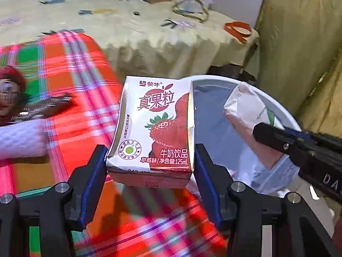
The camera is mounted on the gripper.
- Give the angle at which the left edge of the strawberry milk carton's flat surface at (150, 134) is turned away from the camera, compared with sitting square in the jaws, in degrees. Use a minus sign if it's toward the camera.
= 3
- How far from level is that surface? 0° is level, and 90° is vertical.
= 17 degrees
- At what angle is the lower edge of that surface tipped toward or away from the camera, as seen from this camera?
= 29 degrees toward
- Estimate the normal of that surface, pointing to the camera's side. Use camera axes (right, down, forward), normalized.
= x=0.04, y=-0.50, z=-0.86
